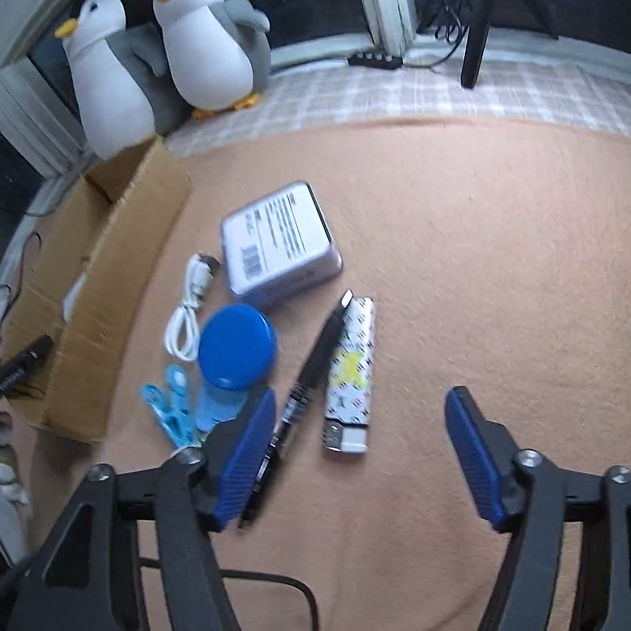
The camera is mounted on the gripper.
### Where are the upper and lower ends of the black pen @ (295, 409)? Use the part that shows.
(350, 290) and (242, 527)

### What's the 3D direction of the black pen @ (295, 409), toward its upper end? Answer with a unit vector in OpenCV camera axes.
[0.43, -0.89, 0.14]

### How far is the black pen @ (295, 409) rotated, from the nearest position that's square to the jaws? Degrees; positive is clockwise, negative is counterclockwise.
27

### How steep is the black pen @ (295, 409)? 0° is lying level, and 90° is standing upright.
5 deg

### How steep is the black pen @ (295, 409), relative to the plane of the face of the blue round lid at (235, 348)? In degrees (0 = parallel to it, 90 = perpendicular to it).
1 deg

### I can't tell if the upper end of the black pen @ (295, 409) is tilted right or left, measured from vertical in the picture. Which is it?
right

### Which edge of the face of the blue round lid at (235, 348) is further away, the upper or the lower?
the upper edge

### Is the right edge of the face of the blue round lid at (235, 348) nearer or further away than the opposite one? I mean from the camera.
nearer

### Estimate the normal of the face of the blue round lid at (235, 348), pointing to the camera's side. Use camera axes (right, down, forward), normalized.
[-0.27, -0.29, -0.92]

